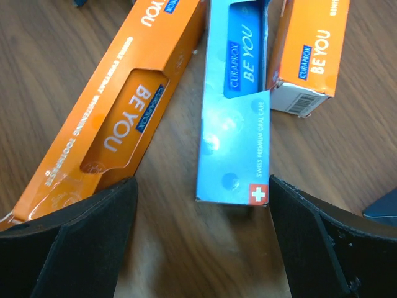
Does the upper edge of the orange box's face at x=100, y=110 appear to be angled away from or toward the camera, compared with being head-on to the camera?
Away.

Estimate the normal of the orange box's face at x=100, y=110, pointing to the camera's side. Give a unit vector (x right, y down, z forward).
(0.07, -0.21, -0.98)

